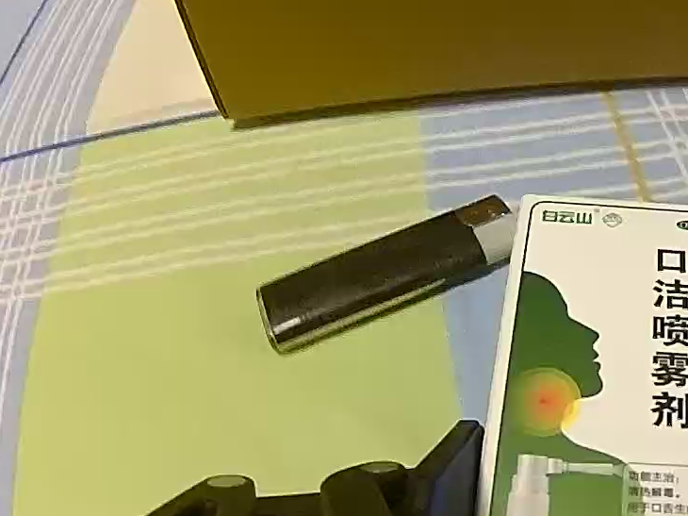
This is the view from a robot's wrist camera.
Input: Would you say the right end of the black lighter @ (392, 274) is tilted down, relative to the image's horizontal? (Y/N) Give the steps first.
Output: Ends: right (521, 220); left (265, 330)
Result: N
